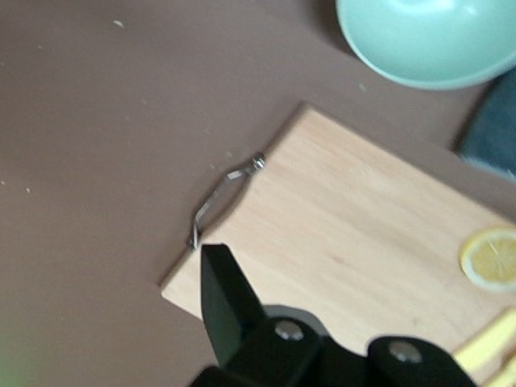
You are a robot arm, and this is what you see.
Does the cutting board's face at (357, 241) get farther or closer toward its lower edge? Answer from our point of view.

farther

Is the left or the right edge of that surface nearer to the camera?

the left edge

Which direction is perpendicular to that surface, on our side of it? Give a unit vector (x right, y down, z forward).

[0.09, 0.51, -0.85]

